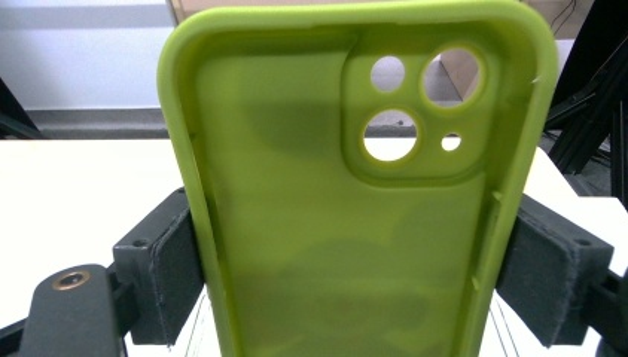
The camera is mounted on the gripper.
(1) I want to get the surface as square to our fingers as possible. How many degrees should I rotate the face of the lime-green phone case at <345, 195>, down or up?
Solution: Turn it 5 degrees up
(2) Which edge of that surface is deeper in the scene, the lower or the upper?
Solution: Lower
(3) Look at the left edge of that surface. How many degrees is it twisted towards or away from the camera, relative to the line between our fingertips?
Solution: 1 degree away
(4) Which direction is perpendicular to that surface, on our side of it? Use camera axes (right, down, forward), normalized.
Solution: (-0.02, 0.39, -0.92)
